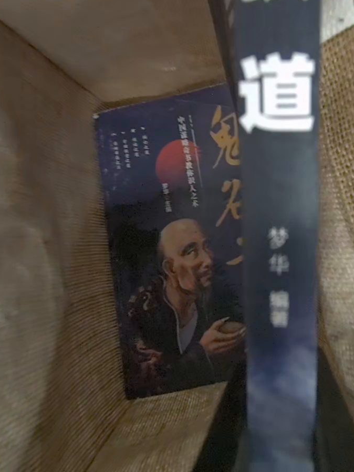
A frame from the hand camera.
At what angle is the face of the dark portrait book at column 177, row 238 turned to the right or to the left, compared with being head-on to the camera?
15° to the left
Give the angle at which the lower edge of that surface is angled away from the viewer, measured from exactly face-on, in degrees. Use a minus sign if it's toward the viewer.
6
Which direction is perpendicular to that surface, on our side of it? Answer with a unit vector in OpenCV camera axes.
(-0.26, 0.09, -0.96)
